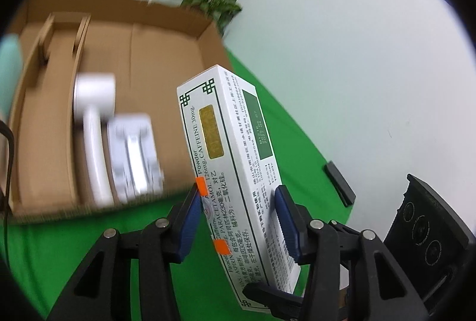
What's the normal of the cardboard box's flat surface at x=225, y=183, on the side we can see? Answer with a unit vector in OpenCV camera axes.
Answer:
x=-0.40, y=0.12, z=-0.91
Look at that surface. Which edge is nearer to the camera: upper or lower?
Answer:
upper
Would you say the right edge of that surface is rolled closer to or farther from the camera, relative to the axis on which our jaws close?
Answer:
closer
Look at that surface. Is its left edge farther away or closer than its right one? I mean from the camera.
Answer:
farther away
